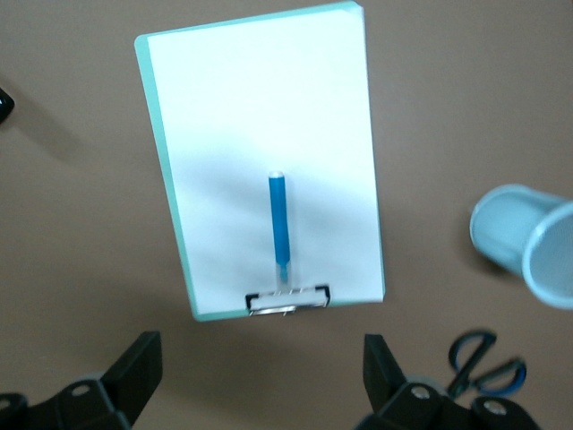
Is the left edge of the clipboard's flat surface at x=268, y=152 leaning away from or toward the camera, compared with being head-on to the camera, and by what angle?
5 degrees away.
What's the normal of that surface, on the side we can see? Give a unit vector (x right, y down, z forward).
[-0.03, 0.20, -0.98]
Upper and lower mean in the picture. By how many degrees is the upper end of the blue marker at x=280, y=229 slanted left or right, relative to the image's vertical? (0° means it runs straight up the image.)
5 degrees left.
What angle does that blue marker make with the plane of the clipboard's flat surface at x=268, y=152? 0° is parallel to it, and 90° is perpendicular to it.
3 degrees.
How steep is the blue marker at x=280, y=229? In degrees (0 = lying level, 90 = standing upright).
3 degrees.
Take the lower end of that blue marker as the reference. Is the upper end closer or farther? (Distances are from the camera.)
Closer.
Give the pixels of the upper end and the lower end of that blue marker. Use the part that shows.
x=275, y=171 and x=285, y=288
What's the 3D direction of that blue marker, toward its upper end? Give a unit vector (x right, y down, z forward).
[-0.07, -0.96, -0.26]
